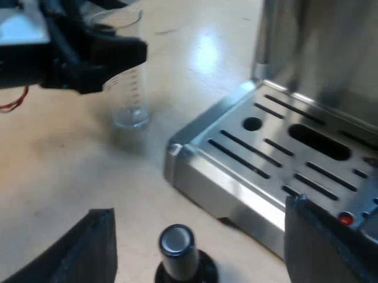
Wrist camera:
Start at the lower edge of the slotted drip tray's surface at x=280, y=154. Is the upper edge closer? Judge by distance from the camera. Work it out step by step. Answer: Normal (right, down, forward): (-0.11, -0.69, -0.72)
Result: No
